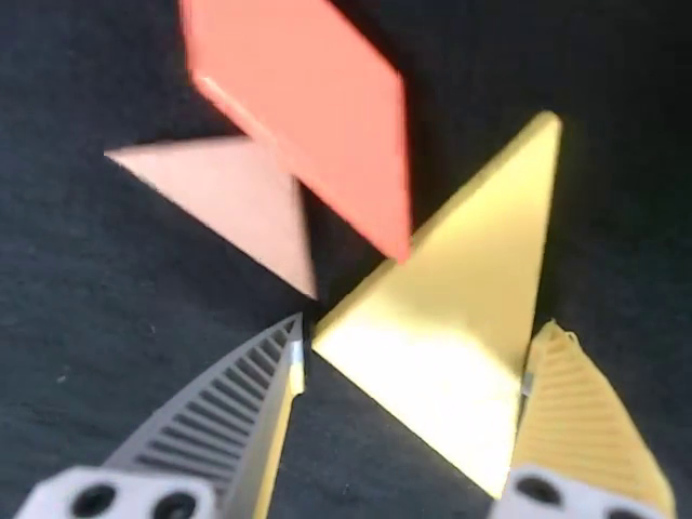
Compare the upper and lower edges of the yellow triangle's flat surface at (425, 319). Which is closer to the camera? Upper.
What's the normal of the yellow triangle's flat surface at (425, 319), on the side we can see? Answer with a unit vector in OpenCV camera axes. [-0.01, 0.42, -0.91]
